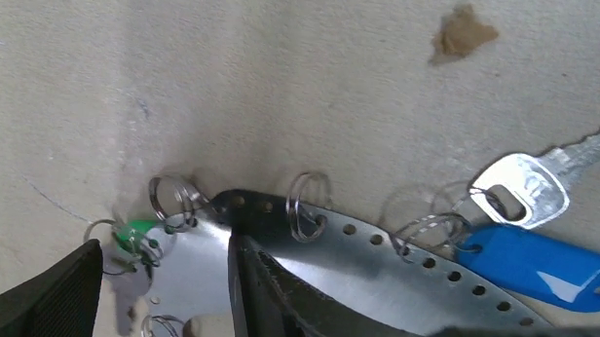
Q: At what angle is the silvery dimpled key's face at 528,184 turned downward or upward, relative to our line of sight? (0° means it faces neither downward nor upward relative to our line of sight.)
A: 24 deg down.
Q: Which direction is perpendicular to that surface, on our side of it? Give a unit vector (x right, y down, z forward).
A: (-0.02, 0.35, -0.94)
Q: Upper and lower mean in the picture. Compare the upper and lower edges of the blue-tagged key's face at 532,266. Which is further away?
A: Lower.
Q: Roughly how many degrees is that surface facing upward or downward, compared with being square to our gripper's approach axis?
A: 27 deg up.
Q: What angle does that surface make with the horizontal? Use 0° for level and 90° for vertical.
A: 2 deg.
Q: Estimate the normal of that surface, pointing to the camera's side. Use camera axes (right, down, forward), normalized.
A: (-0.05, 0.33, -0.94)
